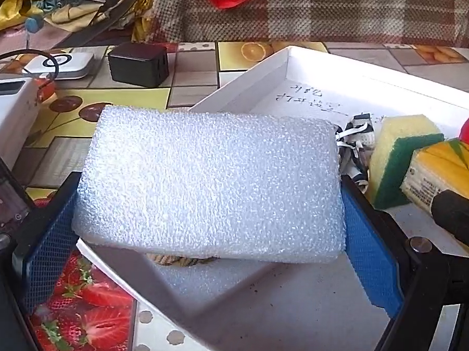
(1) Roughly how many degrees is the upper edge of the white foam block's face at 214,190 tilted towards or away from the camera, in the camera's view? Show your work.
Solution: Normal (right, down, forward): x=0.08, y=-0.37, z=-0.93
Result: Away from the camera by 19 degrees.
